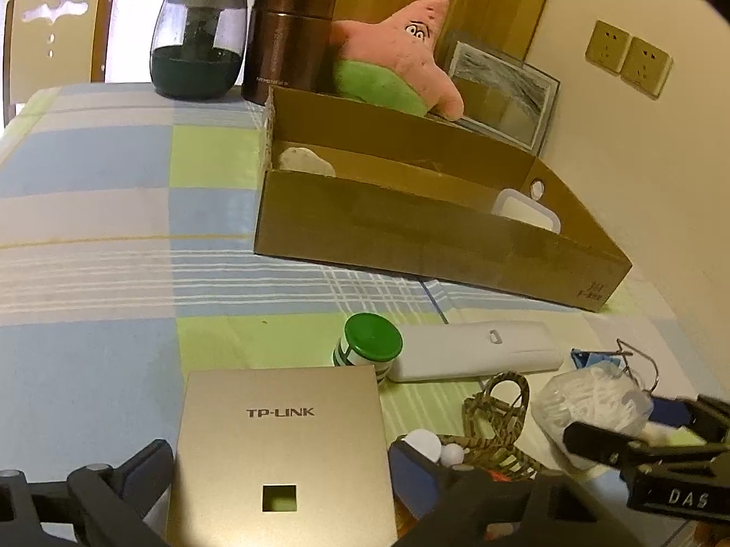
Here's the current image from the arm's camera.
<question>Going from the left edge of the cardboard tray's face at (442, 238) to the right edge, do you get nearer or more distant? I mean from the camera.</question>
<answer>more distant</answer>
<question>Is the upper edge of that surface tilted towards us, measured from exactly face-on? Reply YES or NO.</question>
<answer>YES</answer>
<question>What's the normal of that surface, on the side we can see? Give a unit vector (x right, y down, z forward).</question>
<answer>[0.16, 0.66, -0.73]</answer>
